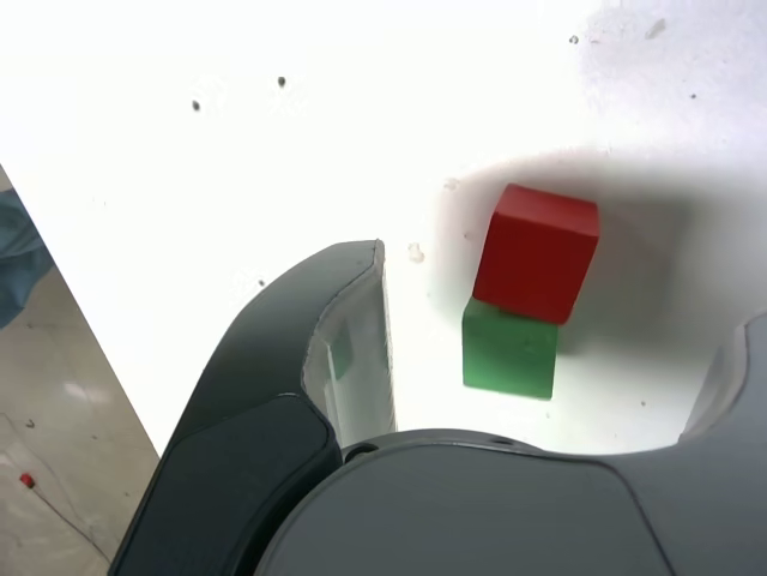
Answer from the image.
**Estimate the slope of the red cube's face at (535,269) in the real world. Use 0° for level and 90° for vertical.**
2°

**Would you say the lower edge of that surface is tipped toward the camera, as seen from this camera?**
No

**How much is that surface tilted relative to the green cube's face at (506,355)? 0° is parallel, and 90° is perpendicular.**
2°

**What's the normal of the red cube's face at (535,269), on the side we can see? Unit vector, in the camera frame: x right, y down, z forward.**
(-0.35, 0.43, -0.83)

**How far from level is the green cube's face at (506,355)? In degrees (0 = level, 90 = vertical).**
3°

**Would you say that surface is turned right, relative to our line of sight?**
No

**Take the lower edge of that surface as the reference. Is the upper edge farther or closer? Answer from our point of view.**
Closer

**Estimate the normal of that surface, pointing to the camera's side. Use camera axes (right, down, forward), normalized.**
(-0.35, 0.40, -0.85)

